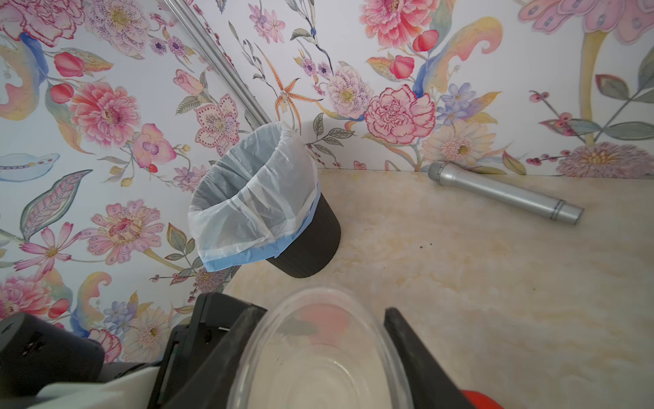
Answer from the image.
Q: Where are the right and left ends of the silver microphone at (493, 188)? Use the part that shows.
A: (580, 217) and (429, 167)
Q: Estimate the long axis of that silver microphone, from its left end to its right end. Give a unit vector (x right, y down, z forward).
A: [0.54, 0.39, -0.74]
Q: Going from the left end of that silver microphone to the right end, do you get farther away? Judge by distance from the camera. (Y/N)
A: N
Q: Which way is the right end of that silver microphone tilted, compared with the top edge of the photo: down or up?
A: Down
